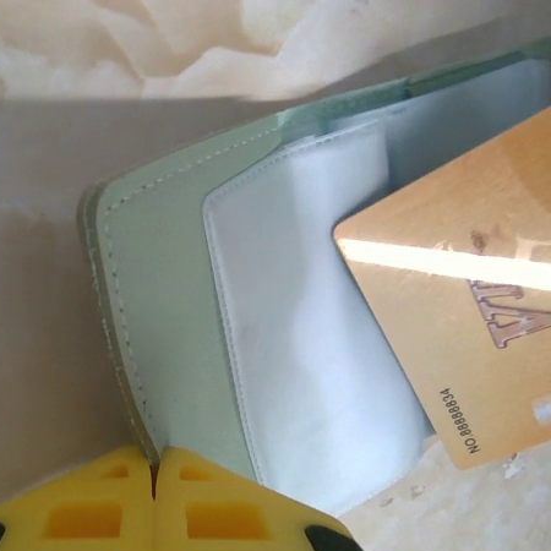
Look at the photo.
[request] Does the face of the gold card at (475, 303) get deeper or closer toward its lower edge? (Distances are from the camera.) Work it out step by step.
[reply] Normal (right, down, forward): [0.00, 0.42, -0.91]
Result: deeper
